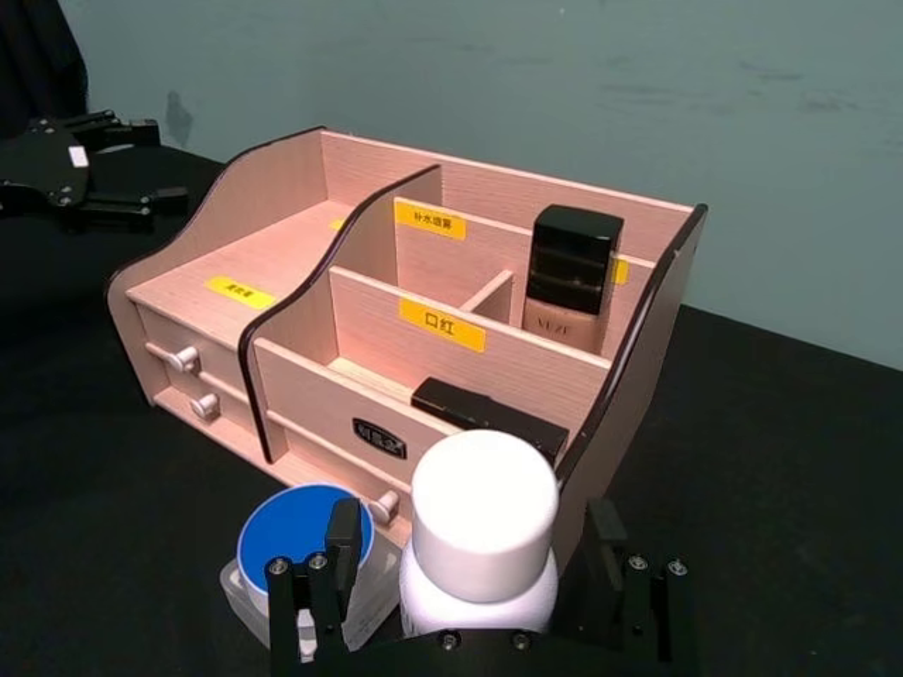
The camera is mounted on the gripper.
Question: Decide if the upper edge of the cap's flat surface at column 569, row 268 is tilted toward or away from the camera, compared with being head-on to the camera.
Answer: toward the camera

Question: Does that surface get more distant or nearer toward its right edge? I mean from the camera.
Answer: nearer

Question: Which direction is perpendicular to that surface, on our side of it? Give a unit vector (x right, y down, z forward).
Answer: x=-0.43, y=0.48, z=-0.76

